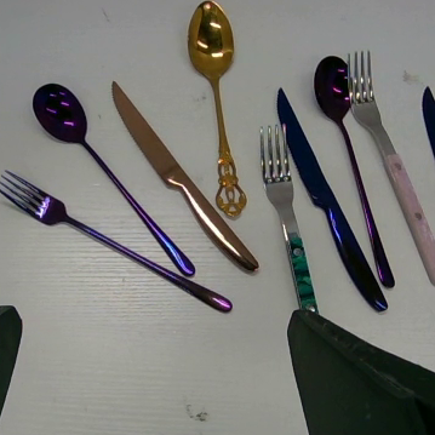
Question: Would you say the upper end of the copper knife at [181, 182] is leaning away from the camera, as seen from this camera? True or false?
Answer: True.

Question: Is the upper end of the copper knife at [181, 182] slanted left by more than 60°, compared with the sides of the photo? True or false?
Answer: False.

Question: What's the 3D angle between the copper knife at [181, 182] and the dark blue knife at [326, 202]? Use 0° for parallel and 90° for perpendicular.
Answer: 16°.

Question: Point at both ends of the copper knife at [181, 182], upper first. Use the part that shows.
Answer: [107, 87] and [251, 273]

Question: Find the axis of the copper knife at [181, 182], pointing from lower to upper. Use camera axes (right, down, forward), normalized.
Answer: (-0.59, -0.76, 0.28)

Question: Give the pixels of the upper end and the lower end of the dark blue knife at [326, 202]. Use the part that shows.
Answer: [273, 93] and [379, 312]

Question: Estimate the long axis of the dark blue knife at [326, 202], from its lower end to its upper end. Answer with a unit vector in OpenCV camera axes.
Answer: (-0.35, -0.87, 0.35)

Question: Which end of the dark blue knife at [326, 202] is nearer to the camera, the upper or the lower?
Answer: Lower.

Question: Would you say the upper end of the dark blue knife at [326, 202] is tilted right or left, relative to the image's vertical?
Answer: Left.

